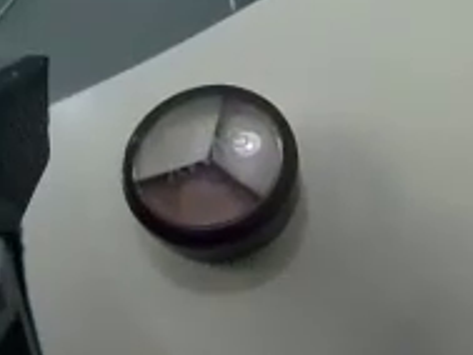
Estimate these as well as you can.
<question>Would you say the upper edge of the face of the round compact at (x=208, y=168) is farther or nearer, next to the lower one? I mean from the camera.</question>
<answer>Farther</answer>
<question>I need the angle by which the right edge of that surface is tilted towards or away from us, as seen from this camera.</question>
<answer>Towards by 9°</answer>
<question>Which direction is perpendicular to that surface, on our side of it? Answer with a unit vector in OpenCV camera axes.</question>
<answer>x=-0.10, y=-0.34, z=-0.94</answer>
